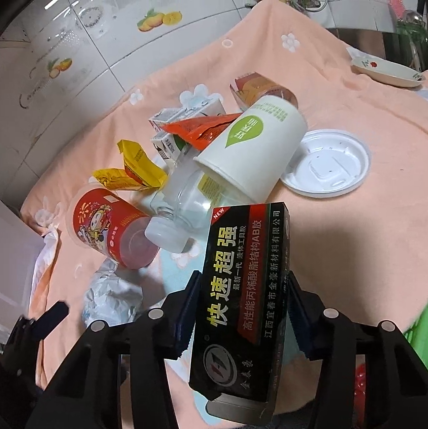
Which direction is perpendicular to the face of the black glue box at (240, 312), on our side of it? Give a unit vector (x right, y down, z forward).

[-0.41, -0.45, -0.79]

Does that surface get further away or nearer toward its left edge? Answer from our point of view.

Further away

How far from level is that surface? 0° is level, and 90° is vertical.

9 degrees

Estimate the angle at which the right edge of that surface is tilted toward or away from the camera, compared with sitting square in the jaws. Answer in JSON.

{"direction": "toward", "degrees": 17}

